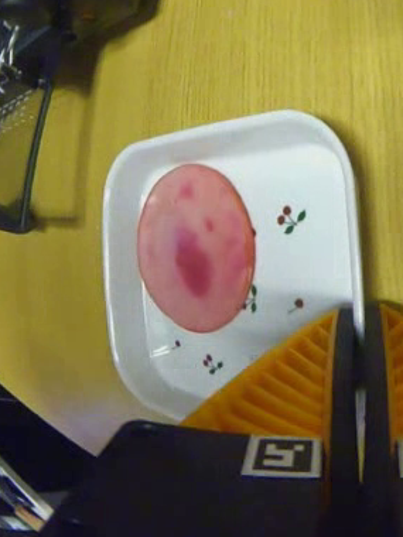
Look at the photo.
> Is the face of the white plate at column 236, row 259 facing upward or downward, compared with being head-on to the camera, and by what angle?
Downward by 6°
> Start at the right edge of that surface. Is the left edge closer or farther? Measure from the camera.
Farther
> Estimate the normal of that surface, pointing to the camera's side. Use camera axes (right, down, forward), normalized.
[-0.72, 0.09, -0.69]
